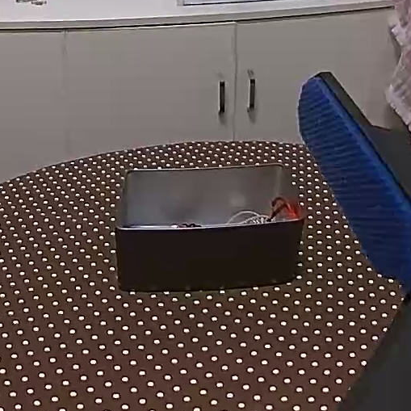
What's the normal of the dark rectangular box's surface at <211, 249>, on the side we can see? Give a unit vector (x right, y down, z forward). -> (0.07, 0.55, -0.83)
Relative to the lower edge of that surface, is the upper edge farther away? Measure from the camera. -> no
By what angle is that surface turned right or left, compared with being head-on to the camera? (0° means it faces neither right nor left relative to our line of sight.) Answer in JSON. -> {"direction": "right", "degrees": 6}
